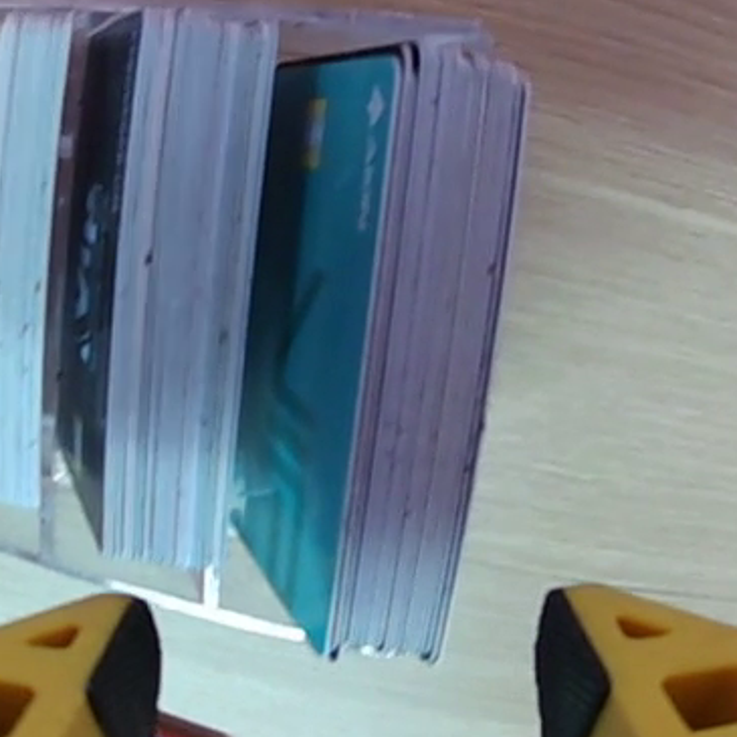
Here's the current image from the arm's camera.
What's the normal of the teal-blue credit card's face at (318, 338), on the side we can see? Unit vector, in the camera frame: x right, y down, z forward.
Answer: [-0.88, 0.01, -0.48]
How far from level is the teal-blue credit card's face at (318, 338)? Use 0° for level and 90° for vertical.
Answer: 62 degrees
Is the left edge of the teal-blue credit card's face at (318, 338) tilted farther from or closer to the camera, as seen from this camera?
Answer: Farther
